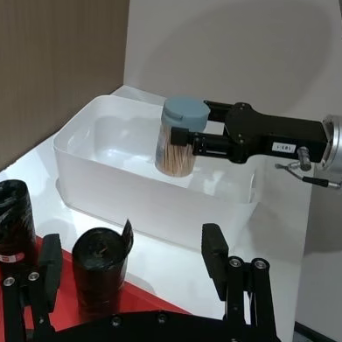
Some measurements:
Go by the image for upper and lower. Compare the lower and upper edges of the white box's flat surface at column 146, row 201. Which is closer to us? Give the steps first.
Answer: Normal (right, down, forward): (-0.27, 0.63, -0.73)
Result: upper
